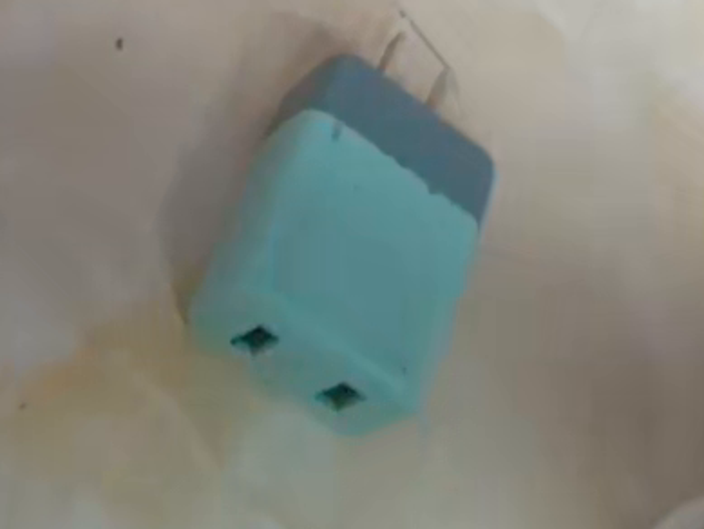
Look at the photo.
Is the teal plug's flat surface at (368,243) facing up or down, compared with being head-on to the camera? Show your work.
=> Normal (right, down, forward): (0.42, -0.18, -0.89)
Result: Up.
